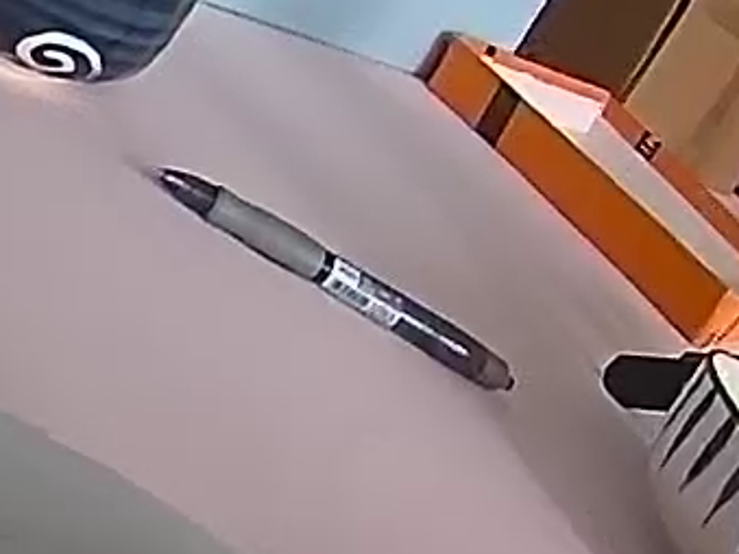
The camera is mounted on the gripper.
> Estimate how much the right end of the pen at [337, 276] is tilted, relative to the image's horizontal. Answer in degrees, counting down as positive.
31
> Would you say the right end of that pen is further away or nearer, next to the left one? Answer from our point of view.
Further away
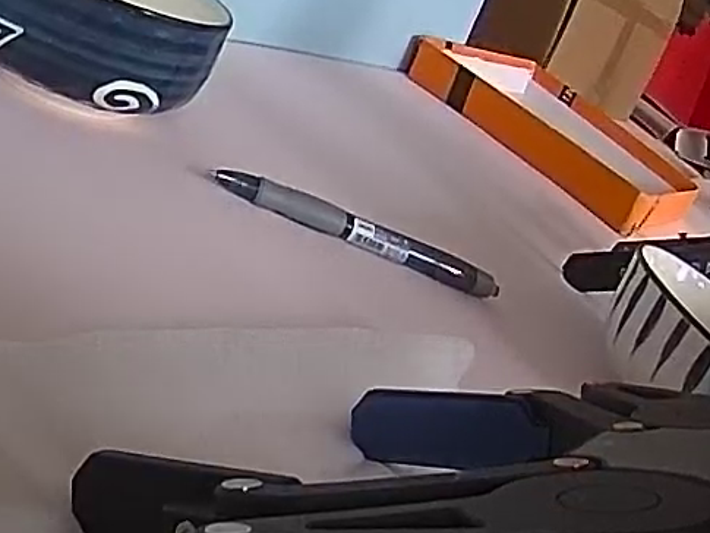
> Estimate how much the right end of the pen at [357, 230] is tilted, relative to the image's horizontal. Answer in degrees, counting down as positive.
22
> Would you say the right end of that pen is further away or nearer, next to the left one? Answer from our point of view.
Further away
